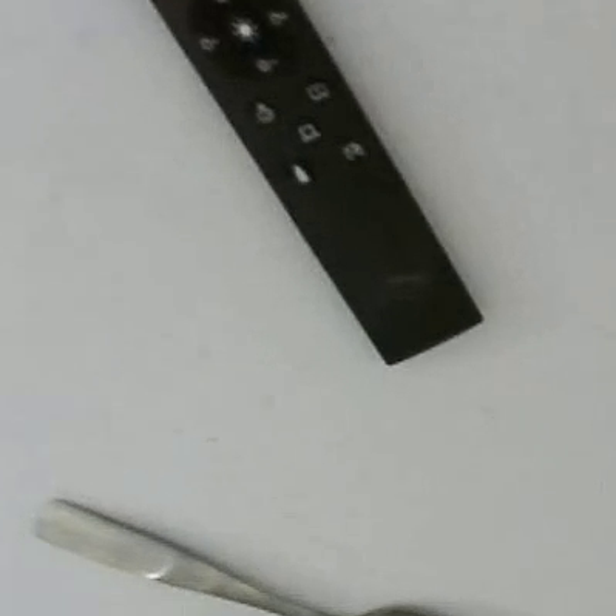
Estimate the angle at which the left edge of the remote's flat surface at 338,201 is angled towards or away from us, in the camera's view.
Towards us by 5°
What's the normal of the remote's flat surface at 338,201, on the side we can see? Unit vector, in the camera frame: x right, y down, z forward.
x=0.06, y=0.12, z=-0.99
